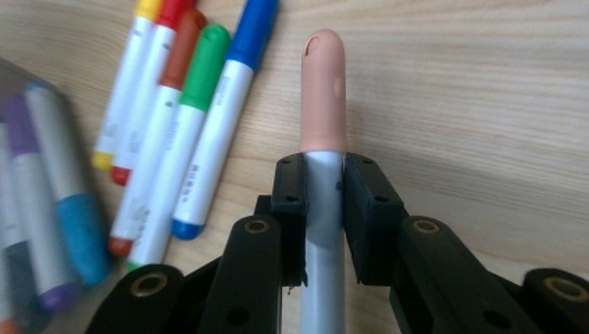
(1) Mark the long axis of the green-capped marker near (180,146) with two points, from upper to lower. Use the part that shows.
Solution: (217,24) and (142,272)
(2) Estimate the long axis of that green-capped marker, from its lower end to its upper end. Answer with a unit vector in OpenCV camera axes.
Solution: x=0.26, y=-0.96, z=0.09
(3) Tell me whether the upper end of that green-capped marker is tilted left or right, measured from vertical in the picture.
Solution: Right.
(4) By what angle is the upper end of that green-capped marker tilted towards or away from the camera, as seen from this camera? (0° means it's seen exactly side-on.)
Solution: Away by 3 degrees.
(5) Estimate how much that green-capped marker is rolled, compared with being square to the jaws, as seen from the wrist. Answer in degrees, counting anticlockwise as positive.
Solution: -16
